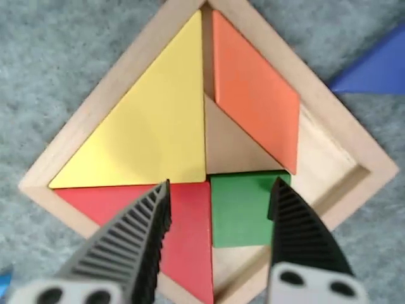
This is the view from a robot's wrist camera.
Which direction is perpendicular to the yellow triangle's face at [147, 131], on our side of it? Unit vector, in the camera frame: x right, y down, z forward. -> [0.00, 0.35, -0.94]
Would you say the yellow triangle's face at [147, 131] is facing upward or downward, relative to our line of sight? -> Down.
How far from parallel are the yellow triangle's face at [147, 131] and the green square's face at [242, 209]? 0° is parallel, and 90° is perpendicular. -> 2°.
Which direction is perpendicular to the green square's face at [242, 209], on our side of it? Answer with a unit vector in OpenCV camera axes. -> [0.01, 0.37, -0.93]
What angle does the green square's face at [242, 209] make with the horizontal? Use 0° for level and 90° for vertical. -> 2°.
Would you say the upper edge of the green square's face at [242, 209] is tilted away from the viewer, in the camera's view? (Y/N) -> N
